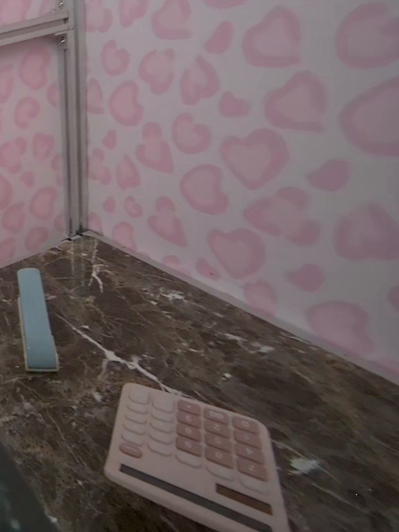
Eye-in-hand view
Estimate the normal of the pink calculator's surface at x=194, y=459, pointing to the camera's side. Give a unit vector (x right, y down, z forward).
(0.11, -0.92, -0.38)

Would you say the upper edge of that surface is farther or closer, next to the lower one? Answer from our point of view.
farther

